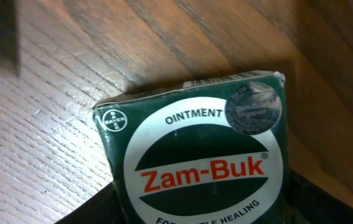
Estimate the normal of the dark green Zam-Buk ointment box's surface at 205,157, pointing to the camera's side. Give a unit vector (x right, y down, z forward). (-0.06, 0.16, -0.99)
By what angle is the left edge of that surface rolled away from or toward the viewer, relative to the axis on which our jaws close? toward the viewer by 3°
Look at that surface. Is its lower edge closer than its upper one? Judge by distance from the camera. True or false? false
